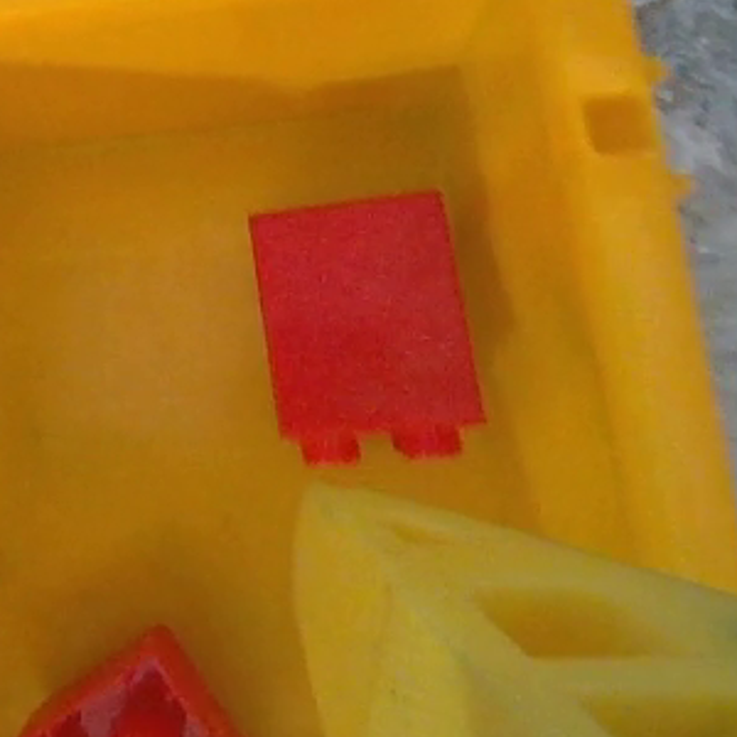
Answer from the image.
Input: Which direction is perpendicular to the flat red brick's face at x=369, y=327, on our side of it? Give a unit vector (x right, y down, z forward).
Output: [0.08, -0.01, -1.00]
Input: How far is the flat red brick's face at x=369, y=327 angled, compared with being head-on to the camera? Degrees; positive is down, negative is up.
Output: -3
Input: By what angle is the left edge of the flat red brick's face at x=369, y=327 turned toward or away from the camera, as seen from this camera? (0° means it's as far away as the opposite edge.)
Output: 5 degrees toward.
